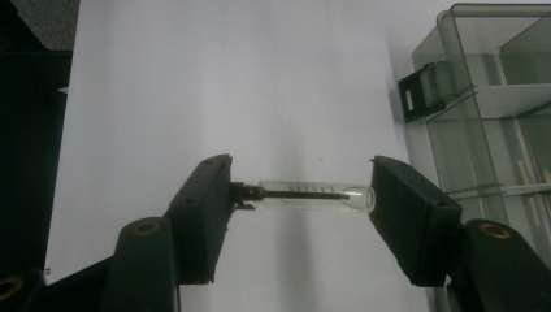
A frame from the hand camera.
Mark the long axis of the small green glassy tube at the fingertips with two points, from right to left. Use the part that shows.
(x=374, y=200) and (x=243, y=193)
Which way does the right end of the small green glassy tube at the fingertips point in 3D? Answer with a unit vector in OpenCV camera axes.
[1.00, 0.04, -0.08]
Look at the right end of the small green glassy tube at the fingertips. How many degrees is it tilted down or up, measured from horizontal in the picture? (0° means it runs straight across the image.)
down by 3°
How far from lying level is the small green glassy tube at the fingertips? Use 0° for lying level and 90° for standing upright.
9°
